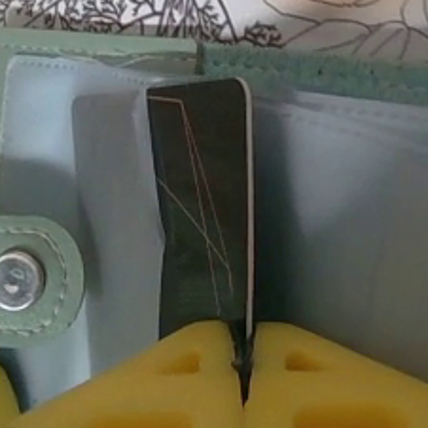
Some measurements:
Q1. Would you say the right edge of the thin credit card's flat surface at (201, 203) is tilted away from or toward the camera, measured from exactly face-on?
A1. toward the camera

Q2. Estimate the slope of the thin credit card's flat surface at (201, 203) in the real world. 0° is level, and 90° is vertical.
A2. 6 degrees

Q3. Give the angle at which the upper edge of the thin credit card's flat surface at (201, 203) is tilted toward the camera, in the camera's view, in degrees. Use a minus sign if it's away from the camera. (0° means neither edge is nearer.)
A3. 5

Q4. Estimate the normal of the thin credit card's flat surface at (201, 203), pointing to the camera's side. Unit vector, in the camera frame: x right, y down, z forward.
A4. [-0.62, 0.08, -0.78]

